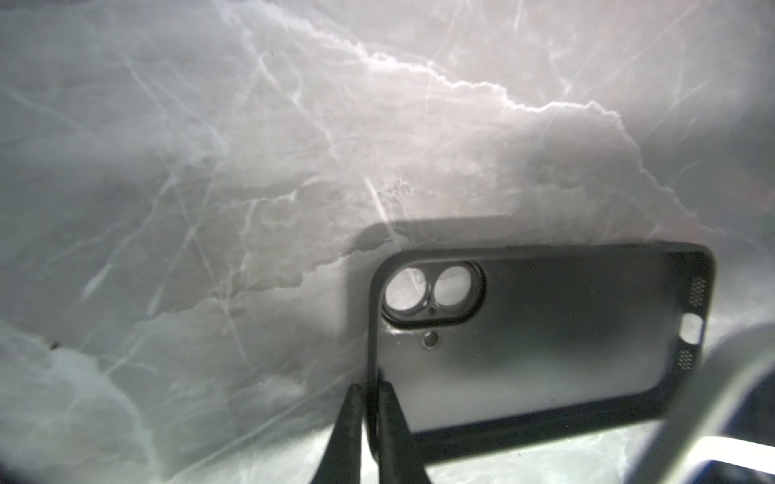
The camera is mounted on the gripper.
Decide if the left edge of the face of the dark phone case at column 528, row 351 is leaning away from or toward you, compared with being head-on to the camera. Toward me
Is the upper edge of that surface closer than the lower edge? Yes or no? Yes
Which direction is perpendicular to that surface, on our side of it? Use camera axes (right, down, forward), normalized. [0.25, 0.15, -0.96]
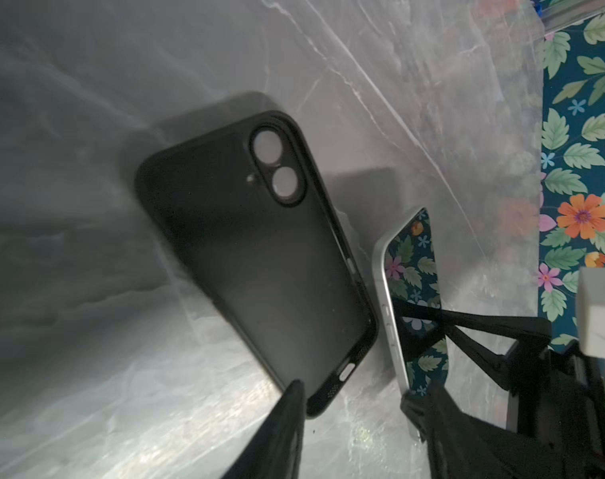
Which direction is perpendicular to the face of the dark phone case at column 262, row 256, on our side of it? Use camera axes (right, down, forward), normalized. [0.54, 0.05, -0.84]
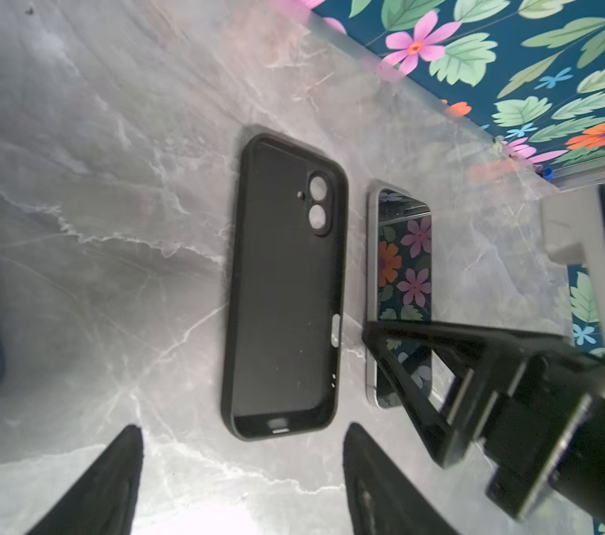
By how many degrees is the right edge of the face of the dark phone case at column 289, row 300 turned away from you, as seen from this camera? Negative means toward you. 40
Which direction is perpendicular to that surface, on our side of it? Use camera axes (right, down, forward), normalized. [0.68, -0.07, -0.73]
